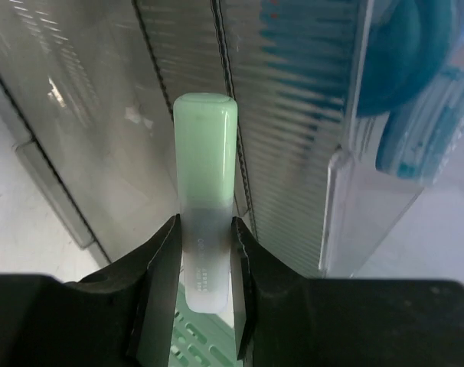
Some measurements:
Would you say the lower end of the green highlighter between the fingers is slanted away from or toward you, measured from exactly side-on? Away
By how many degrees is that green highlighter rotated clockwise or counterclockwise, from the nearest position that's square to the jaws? CCW by 1°
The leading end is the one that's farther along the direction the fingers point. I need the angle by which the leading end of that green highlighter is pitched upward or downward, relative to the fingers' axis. Up by 68°
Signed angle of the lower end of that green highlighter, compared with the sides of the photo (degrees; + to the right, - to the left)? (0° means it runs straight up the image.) 2
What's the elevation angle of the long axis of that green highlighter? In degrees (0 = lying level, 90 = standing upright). 4°
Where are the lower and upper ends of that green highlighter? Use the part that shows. x=209, y=314 and x=203, y=92
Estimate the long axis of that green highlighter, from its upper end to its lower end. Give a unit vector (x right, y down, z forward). x=-0.02, y=0.88, z=0.47
